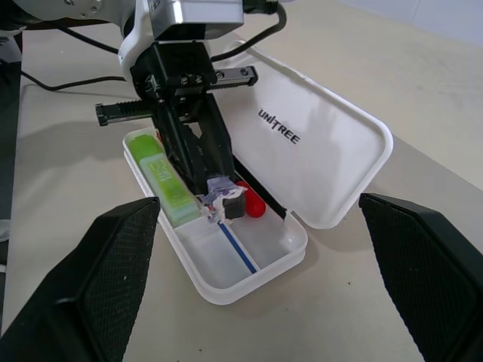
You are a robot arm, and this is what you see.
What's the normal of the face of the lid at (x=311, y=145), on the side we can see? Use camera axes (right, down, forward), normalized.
[-0.73, -0.05, -0.68]
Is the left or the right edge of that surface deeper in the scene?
left
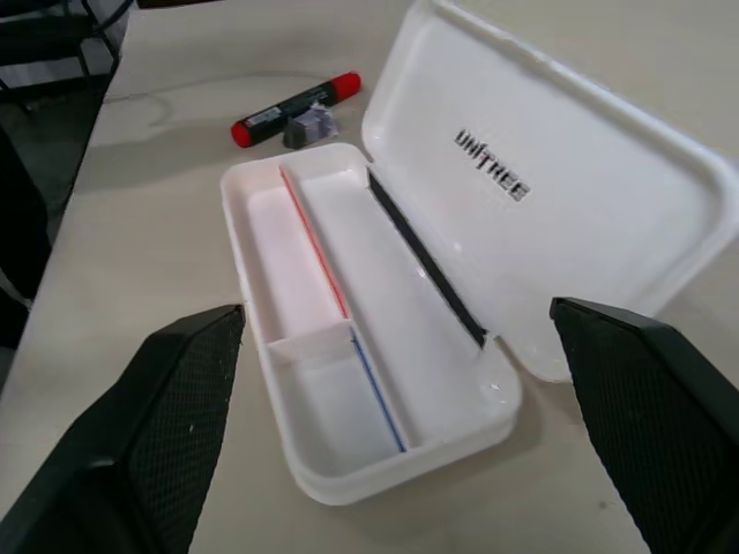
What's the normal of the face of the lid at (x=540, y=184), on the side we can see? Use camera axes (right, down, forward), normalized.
[-0.85, -0.08, -0.53]
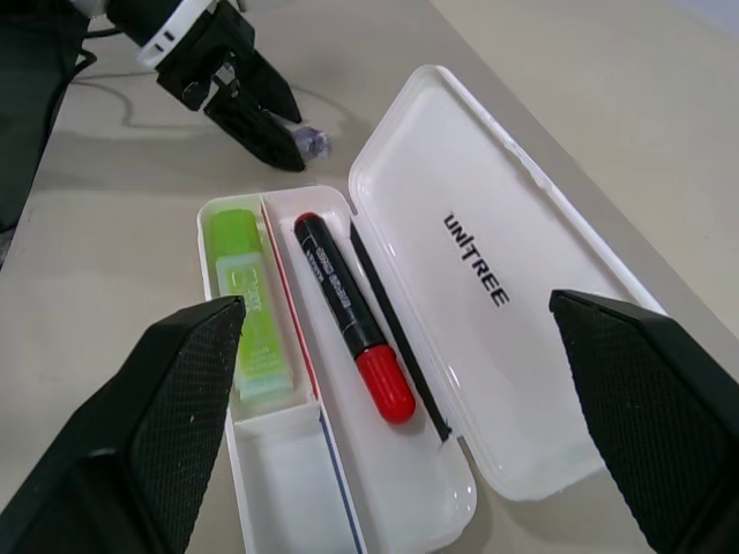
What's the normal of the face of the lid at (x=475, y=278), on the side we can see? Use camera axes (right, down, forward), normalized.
[-0.79, -0.14, -0.60]
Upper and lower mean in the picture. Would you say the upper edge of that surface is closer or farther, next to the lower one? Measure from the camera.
farther
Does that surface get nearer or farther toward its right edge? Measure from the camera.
nearer
